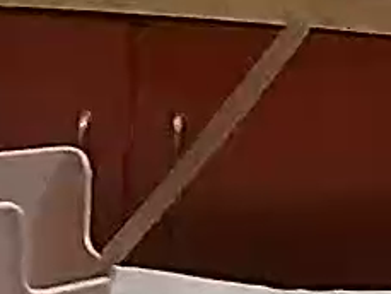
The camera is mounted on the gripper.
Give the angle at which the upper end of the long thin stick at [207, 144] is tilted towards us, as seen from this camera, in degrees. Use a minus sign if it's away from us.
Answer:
18
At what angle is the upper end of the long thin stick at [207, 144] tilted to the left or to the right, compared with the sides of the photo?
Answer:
39 degrees right
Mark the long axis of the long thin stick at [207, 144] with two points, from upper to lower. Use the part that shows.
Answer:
[305, 20] and [105, 265]
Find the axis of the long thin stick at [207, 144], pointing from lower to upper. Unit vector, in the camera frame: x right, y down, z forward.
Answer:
[0.61, -0.73, -0.30]
